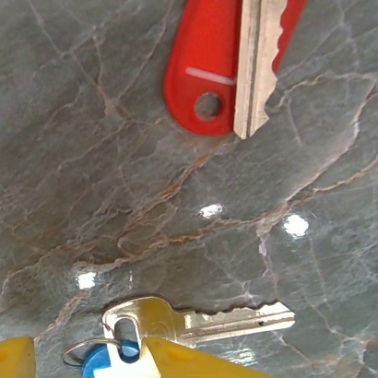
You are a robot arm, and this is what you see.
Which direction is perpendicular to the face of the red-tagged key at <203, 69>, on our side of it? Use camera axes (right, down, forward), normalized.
[0.15, 0.34, -0.93]
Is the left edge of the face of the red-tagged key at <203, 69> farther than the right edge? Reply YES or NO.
NO
